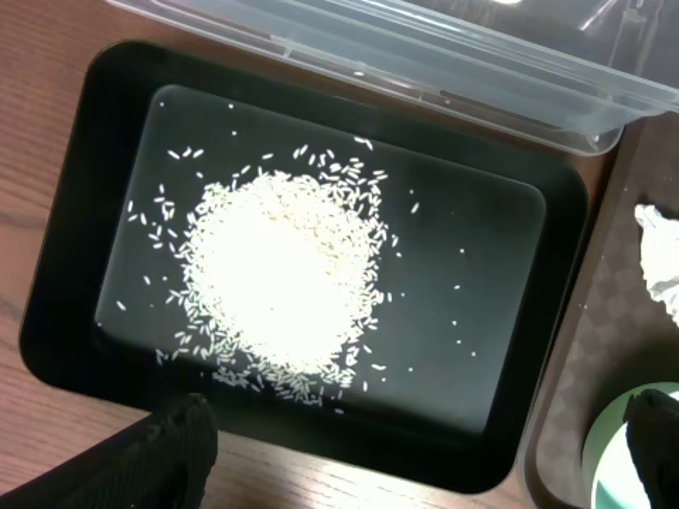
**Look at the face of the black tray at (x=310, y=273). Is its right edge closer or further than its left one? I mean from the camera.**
Closer.

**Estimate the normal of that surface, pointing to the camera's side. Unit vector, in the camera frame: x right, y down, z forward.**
[-0.14, 0.03, -0.99]

